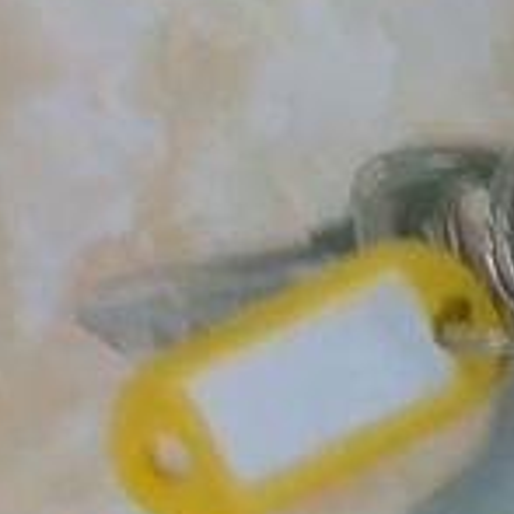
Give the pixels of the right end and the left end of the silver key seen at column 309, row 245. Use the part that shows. column 499, row 154 and column 95, row 346
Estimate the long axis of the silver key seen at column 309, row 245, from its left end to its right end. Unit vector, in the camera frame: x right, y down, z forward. [0.77, -0.43, -0.47]
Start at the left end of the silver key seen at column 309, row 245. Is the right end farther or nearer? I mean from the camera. Nearer.
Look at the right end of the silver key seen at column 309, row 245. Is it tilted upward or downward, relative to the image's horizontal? Upward.
